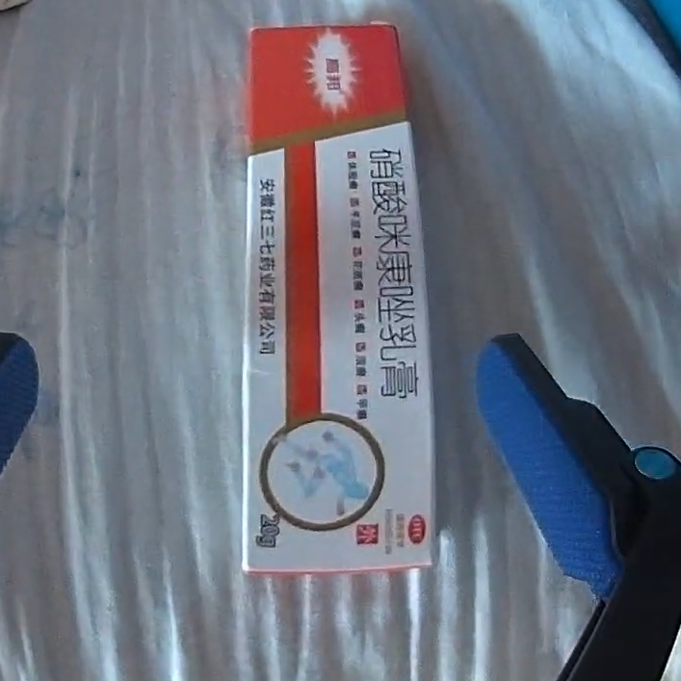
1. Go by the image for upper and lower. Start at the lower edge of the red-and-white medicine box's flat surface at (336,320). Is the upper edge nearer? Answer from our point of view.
No.
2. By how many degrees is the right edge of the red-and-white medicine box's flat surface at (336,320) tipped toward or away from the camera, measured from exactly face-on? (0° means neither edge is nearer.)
3° away from the camera.
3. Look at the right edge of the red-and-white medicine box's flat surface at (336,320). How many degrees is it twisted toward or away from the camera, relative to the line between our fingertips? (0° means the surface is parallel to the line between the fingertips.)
4° toward the camera.
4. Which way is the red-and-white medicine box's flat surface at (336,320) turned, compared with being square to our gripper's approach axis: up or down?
Up.
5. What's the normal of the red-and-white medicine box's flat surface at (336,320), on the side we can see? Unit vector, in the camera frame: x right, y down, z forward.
[0.06, -0.11, -0.99]
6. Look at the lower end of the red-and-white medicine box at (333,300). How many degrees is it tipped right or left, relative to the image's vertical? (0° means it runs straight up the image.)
1° right.
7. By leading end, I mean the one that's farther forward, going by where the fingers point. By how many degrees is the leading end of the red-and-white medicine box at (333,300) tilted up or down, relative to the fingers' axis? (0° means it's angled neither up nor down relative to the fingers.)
53° up.
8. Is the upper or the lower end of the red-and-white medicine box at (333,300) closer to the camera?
The lower end.
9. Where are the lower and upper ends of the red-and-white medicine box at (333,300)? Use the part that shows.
(331,574) and (322,23)
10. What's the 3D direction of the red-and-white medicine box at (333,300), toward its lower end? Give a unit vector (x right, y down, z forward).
[0.02, 0.99, -0.11]
